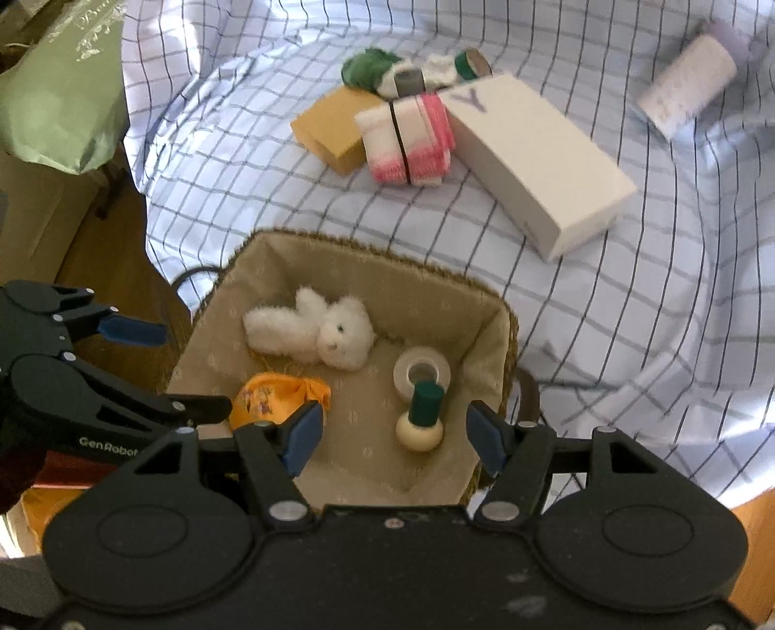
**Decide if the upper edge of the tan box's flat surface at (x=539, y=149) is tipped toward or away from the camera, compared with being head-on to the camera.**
Away

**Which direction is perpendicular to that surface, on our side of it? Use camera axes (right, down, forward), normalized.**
[-0.19, -0.31, -0.93]

